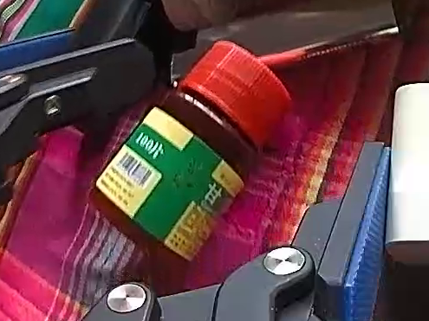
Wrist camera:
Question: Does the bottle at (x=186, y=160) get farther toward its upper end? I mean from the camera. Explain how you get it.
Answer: Ends: upper (x=260, y=60); lower (x=118, y=263)
Axis, lower to upper (right, down, forward): (0.58, -0.80, 0.17)
Result: yes

